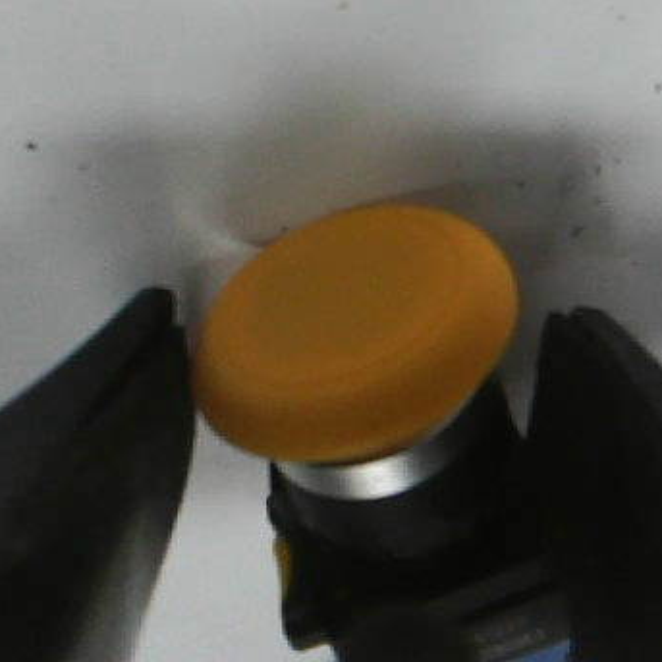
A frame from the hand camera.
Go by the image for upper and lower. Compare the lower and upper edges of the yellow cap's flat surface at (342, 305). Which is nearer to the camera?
lower

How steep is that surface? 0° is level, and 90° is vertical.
72 degrees

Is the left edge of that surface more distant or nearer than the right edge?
more distant

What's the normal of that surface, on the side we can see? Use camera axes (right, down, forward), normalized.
x=-0.24, y=-0.58, z=-0.78

